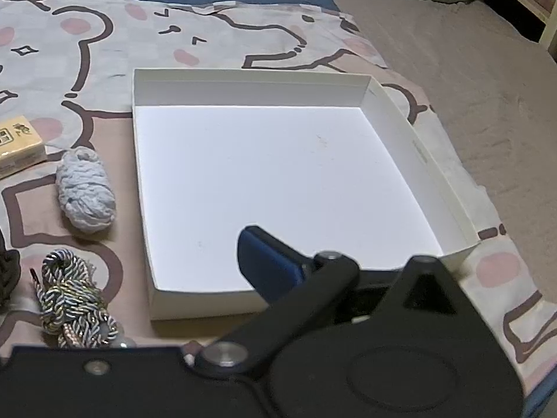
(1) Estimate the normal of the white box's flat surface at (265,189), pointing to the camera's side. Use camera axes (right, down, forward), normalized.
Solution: (0.30, -0.62, -0.73)
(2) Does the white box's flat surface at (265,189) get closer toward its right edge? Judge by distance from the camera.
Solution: Nope
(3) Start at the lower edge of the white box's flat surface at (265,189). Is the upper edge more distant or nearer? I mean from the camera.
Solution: More distant
